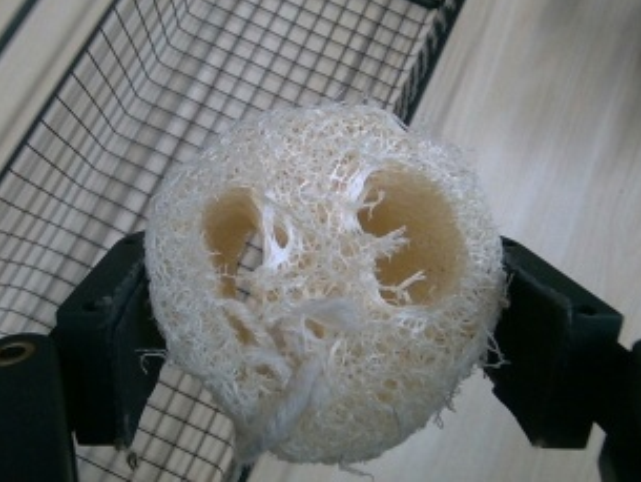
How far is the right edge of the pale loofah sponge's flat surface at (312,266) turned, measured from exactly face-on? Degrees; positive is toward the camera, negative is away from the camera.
-7
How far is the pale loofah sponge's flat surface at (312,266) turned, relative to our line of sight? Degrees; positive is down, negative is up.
-14
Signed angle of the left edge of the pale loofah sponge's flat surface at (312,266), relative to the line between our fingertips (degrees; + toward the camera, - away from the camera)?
2
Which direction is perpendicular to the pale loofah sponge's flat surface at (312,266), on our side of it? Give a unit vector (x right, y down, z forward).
[0.13, -0.29, -0.95]
